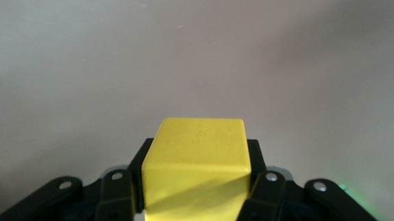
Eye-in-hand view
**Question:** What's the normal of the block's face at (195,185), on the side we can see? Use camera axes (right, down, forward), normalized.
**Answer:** (-0.14, 0.43, -0.89)

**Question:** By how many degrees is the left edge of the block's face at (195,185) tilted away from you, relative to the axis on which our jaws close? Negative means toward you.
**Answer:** 4

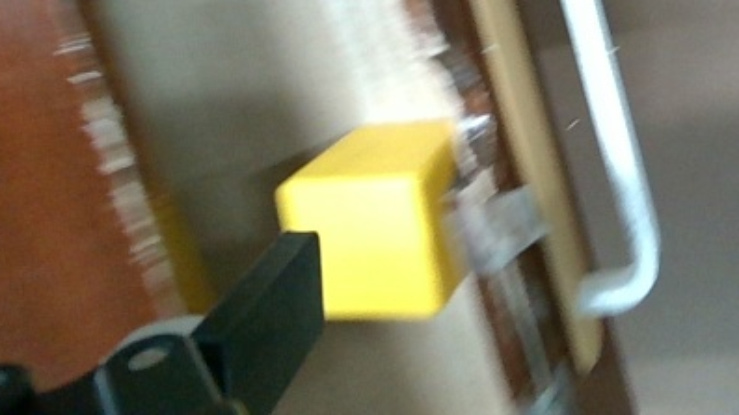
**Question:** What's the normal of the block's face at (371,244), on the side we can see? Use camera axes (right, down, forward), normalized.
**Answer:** (-0.47, 0.41, -0.78)

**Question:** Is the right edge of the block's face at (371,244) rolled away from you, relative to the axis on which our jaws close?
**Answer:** no

